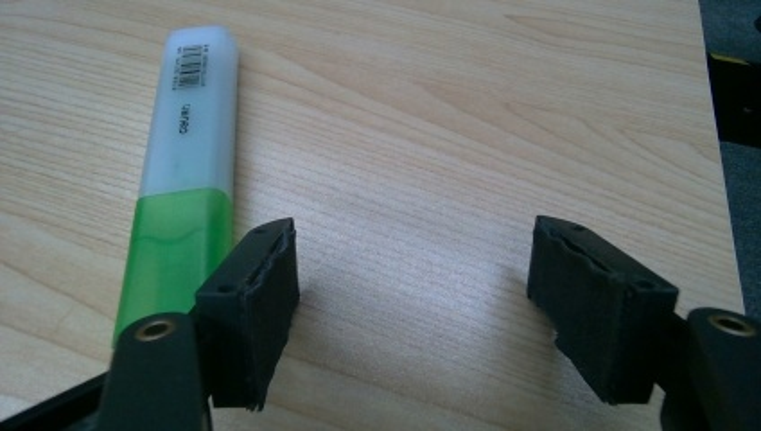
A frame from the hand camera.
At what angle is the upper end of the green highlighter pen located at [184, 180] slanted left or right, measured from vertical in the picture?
8° right
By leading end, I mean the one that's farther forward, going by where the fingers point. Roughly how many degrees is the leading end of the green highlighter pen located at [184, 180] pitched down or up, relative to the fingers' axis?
41° up
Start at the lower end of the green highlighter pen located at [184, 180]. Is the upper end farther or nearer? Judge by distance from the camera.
farther
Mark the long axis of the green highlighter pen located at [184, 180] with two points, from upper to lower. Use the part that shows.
[208, 22] and [162, 337]
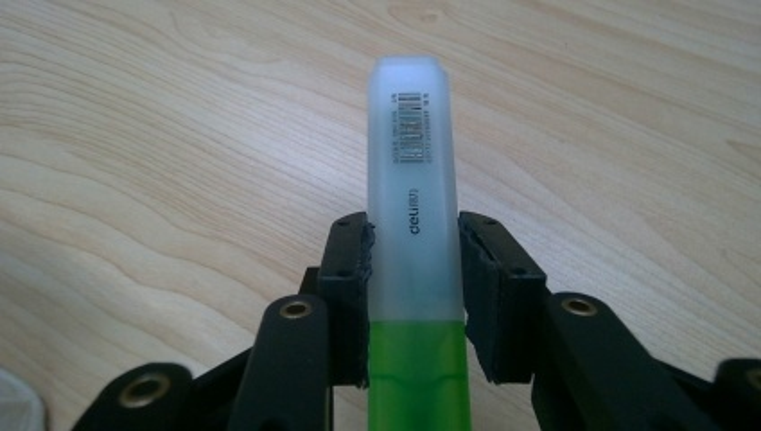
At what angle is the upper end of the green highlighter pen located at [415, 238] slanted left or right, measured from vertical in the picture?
3° left
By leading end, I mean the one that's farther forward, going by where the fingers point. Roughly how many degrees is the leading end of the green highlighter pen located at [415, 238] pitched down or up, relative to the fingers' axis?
54° up
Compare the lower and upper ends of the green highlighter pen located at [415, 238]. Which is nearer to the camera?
lower
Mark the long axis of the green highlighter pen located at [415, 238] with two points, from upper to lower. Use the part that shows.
[403, 56] and [426, 430]
